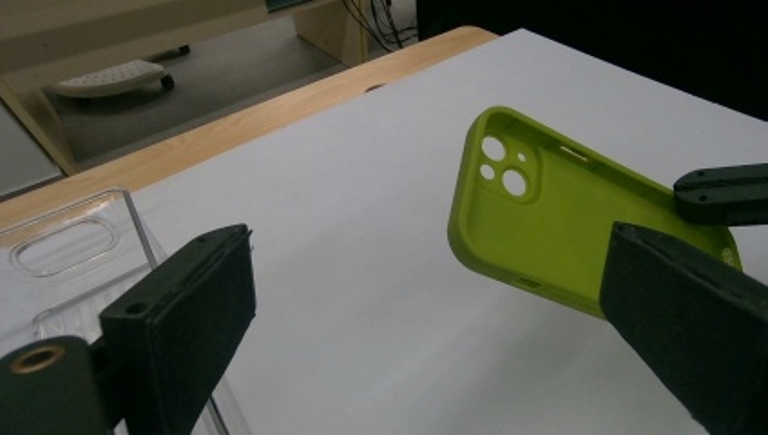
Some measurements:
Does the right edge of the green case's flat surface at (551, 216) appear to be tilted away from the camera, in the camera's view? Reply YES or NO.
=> YES
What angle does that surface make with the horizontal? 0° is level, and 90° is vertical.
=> 28°
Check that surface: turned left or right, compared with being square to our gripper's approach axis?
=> right
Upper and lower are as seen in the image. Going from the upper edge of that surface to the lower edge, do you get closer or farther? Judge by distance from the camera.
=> closer
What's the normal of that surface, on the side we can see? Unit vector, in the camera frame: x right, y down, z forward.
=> (0.33, -0.37, -0.87)
